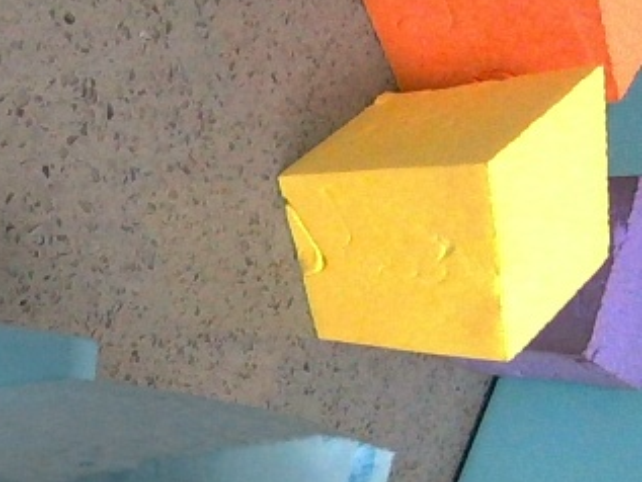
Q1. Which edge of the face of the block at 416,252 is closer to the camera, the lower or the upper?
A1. upper

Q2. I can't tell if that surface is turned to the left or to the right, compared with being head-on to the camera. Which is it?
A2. left

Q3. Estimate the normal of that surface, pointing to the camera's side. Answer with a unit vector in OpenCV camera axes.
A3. (-0.56, 0.43, -0.71)

